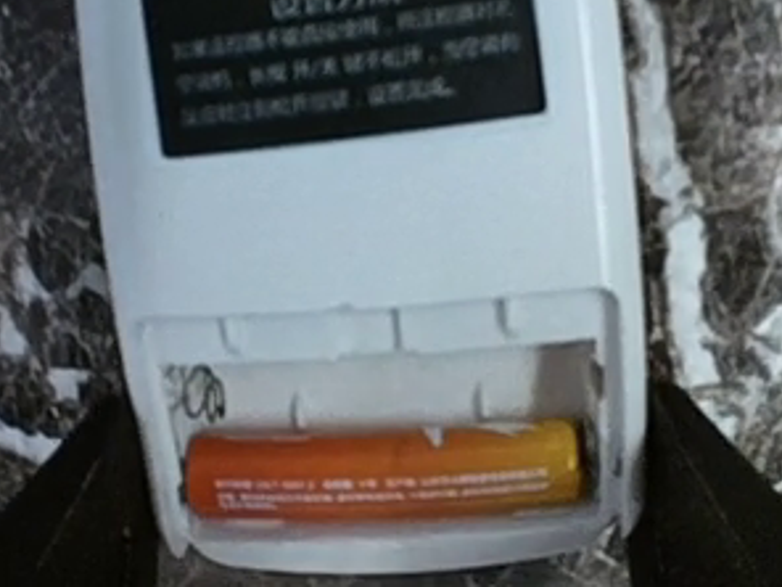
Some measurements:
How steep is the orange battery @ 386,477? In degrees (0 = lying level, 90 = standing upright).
5°.
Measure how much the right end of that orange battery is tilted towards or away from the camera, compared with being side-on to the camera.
Towards the camera by 5°.
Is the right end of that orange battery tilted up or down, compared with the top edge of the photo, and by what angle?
Up by 3°.
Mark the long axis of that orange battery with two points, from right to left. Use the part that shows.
585,460 and 186,479
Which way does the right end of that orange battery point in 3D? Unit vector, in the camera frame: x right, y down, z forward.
[1.00, -0.07, -0.07]
